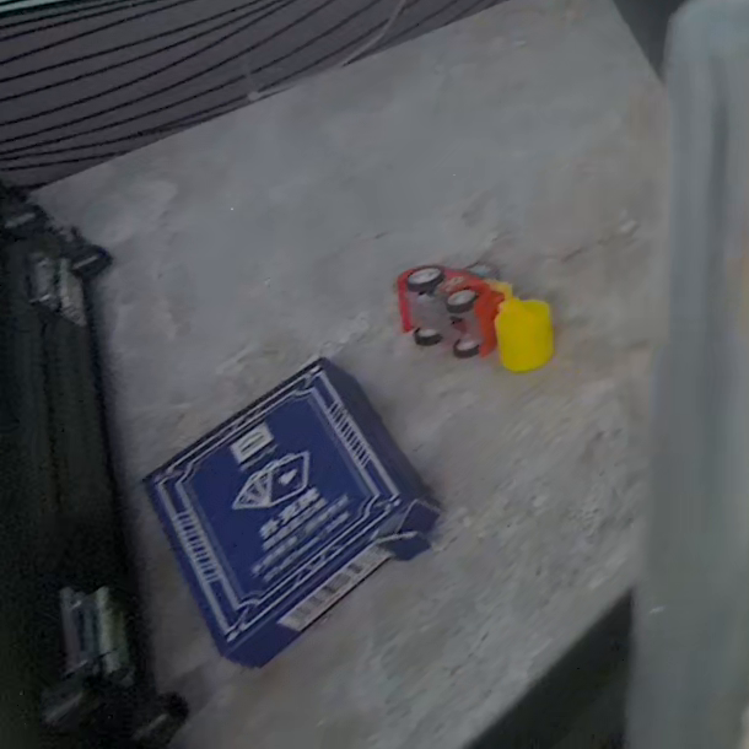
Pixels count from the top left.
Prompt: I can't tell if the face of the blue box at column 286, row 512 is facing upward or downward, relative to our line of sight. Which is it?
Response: Up.

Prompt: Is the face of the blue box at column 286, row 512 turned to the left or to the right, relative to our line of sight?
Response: Left.

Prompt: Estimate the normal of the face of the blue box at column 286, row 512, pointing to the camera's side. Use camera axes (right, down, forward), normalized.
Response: [-0.51, -0.47, -0.72]

